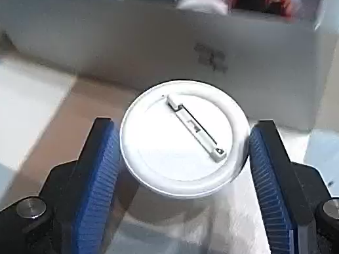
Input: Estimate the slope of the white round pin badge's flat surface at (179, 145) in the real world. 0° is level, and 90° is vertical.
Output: 15 deg.
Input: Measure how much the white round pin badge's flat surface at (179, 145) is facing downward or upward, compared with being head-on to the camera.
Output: Upward by 21 deg.
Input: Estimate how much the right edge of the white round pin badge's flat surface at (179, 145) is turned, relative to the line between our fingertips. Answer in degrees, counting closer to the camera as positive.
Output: -1
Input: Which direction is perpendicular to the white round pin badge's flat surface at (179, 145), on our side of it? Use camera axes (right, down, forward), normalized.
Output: [-0.01, -0.40, -0.92]
